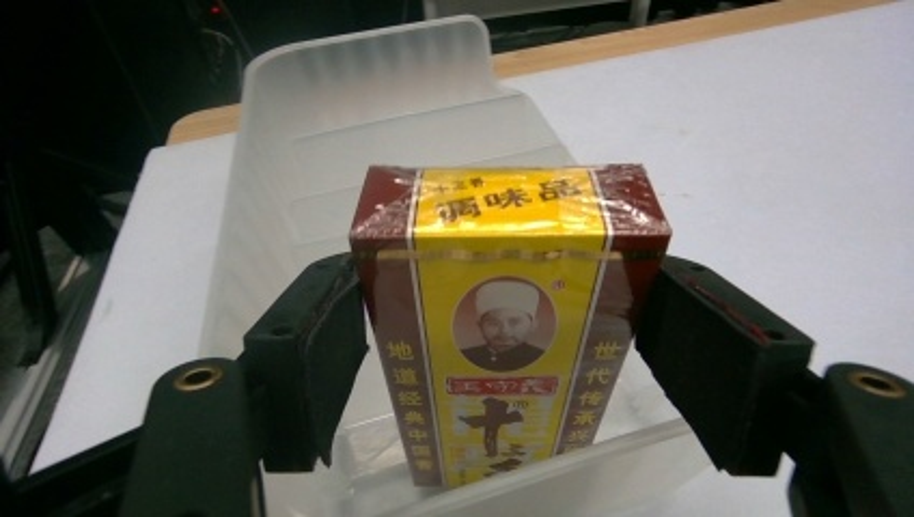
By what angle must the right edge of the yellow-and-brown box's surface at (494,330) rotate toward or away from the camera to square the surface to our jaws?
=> 0°
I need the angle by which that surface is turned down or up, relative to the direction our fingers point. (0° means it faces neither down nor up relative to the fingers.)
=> 19° down
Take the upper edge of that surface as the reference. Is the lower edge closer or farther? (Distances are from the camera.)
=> farther
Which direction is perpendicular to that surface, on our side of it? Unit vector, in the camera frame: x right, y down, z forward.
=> [-0.01, 0.59, -0.80]
